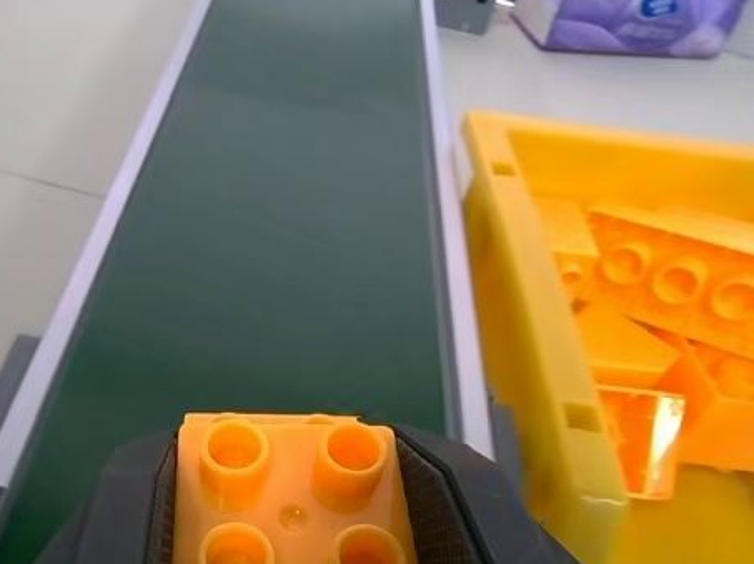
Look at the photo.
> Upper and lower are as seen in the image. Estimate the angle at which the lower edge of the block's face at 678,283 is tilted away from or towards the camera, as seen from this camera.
away by 9 degrees
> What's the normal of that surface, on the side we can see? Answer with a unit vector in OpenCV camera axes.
[-0.45, 0.15, -0.88]
